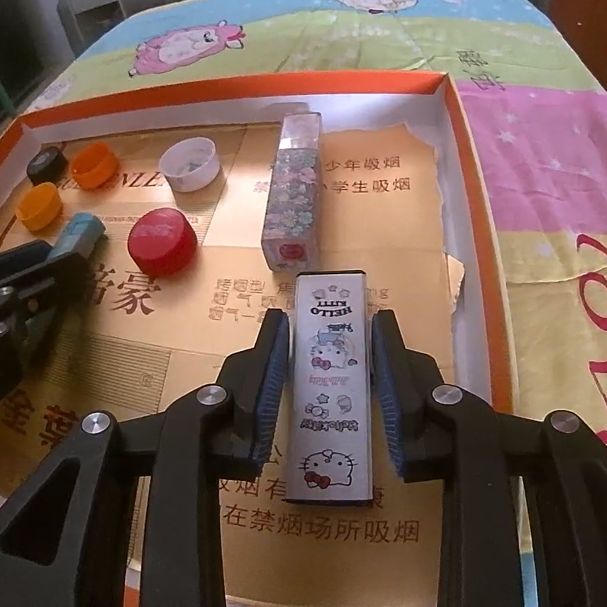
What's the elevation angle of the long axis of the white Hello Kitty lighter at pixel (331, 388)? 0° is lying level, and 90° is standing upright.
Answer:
0°.
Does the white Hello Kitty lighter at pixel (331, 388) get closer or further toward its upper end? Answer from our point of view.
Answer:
Further.
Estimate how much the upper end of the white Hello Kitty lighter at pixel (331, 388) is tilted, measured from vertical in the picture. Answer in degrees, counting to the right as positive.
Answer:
-1
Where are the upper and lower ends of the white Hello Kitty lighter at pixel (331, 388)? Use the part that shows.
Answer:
(329, 270) and (332, 504)
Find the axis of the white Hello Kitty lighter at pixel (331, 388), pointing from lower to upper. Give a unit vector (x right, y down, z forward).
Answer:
x=0.03, y=-0.88, z=0.47
